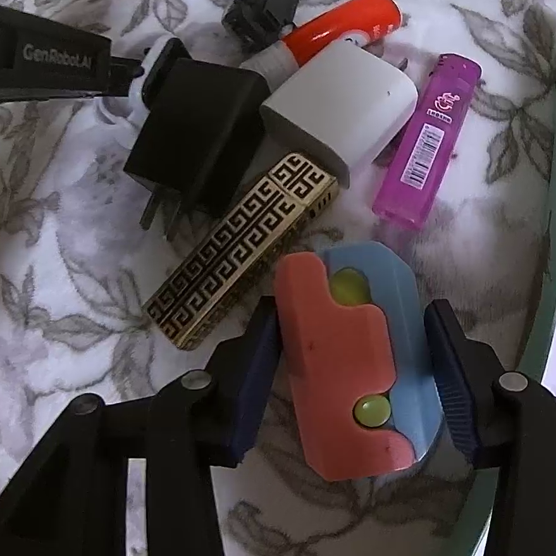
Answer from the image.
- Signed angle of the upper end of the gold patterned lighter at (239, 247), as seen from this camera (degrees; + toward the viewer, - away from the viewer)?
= 0
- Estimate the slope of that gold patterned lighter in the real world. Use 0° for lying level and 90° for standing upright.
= 0 degrees
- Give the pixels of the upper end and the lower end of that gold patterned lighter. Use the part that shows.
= (318, 161) and (164, 334)
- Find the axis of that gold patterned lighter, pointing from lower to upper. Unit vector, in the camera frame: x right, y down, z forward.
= x=0.66, y=-0.75, z=0.00
